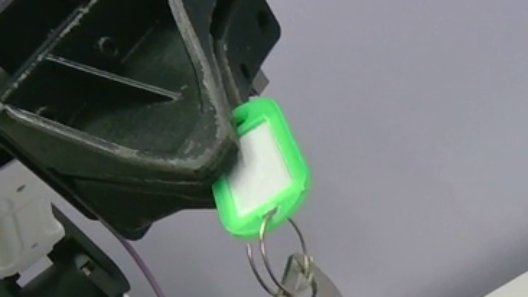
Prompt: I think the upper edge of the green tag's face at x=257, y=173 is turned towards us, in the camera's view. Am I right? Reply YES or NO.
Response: NO

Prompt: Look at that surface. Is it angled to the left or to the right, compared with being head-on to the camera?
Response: Left

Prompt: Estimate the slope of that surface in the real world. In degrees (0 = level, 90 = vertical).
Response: 21°

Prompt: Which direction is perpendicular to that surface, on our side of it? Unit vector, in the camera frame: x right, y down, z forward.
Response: x=-0.58, y=-0.65, z=-0.50

